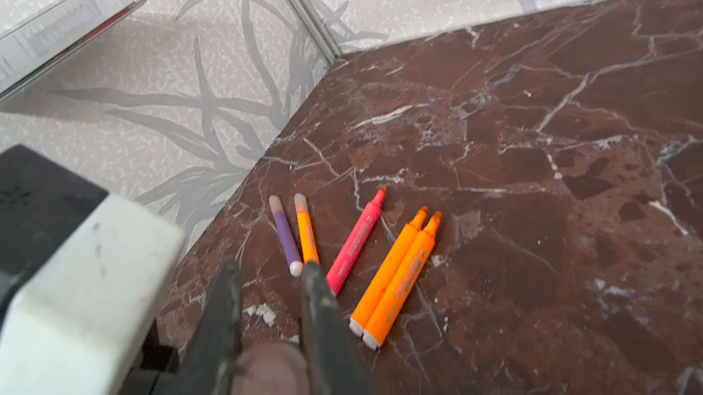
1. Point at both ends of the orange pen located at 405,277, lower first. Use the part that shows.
368,346 and 440,212
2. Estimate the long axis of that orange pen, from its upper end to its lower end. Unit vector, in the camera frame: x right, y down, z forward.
x=-0.57, y=0.75, z=-0.34
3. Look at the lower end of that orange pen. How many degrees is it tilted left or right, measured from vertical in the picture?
28° left
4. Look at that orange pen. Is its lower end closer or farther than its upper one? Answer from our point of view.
closer
